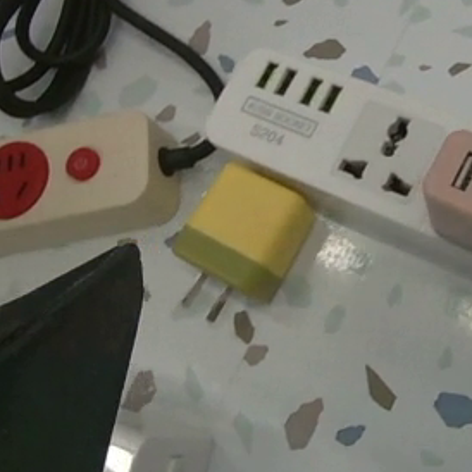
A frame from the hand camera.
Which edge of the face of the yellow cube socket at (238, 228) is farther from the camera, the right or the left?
The left edge.

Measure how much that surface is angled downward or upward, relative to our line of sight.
20° upward.

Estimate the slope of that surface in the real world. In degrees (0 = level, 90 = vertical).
2°.

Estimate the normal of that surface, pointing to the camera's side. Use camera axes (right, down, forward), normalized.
[-0.34, -0.31, -0.89]

